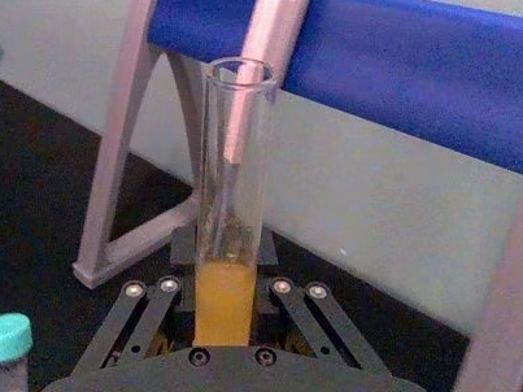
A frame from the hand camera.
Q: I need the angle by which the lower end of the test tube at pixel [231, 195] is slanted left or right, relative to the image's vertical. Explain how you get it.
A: Ends: lower [221, 347]; upper [240, 58]
Result: 4 degrees left
